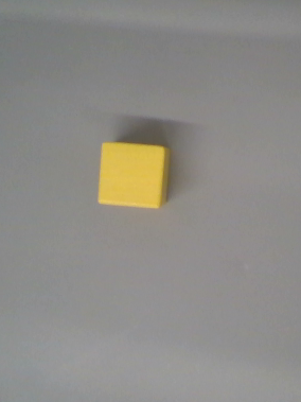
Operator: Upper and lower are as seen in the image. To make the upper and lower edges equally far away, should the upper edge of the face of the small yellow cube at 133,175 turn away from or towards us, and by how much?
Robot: Turn it away from us by 3 degrees.
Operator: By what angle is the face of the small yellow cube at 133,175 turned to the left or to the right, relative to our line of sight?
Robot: To the left by 7 degrees.
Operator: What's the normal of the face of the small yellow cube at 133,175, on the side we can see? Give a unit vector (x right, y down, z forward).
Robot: (-0.09, 0.09, -0.99)
